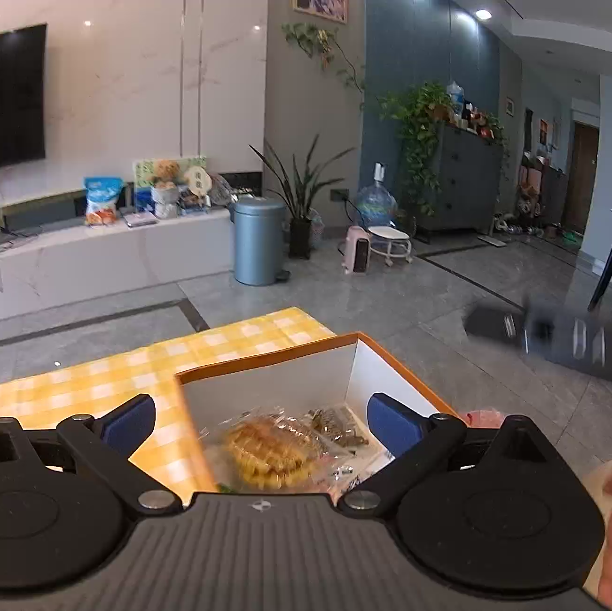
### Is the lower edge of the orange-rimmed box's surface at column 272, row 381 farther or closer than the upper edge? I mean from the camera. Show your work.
Normal (right, down, forward): (0.50, 0.40, -0.77)
Result: Farther.

